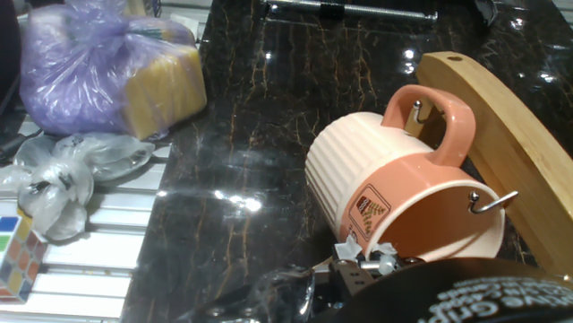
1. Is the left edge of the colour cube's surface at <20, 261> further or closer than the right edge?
closer
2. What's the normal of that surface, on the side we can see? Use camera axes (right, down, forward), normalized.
[1.00, 0.02, 0.08]
